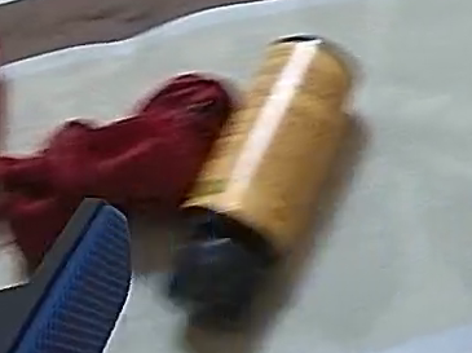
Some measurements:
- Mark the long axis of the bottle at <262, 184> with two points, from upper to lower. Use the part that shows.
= <321, 40> and <204, 327>
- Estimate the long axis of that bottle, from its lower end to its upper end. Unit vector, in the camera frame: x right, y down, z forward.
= (0.37, -0.86, 0.35)
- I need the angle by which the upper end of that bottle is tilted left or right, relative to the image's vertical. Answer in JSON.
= {"direction": "right", "degrees": 22}
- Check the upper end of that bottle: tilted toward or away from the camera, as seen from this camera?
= away
